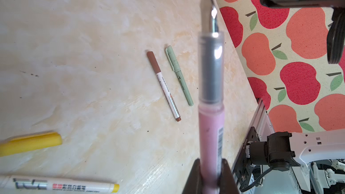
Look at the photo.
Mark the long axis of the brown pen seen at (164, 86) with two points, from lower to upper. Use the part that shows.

(179, 120) and (148, 51)

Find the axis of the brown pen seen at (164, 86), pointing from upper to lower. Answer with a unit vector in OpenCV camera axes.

x=0.42, y=0.90, z=0.10

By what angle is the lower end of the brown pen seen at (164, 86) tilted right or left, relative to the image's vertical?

Right by 24 deg

